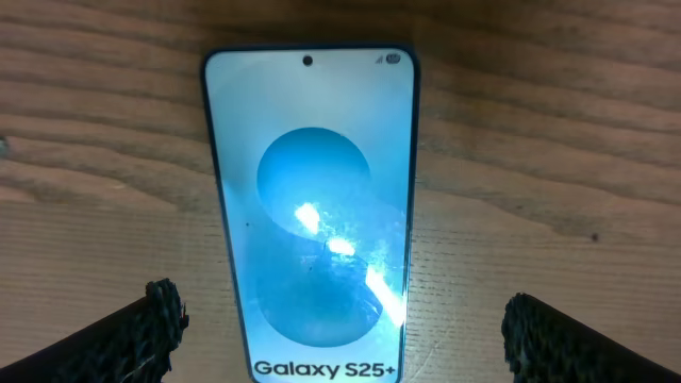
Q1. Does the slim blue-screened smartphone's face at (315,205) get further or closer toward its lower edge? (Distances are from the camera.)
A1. Further

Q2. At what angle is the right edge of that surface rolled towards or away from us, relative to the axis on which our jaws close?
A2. Towards us by 1°

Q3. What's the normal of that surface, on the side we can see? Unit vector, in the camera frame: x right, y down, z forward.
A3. x=-0.03, y=0.36, z=-0.93

